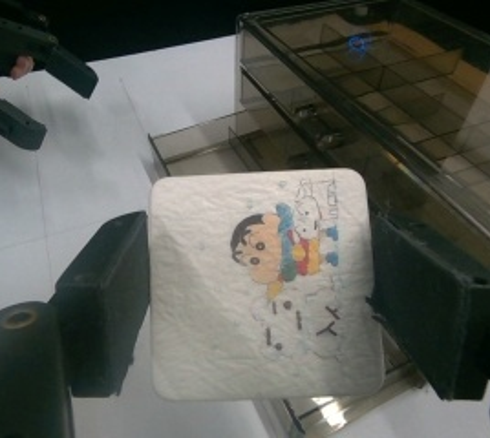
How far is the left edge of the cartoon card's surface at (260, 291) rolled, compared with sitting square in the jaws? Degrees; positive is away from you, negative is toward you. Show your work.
Normal (right, down, forward): x=0.03, y=-0.18, z=-0.98
Line between the fingertips: x=1.00, y=0.01, z=0.05
Result: 1
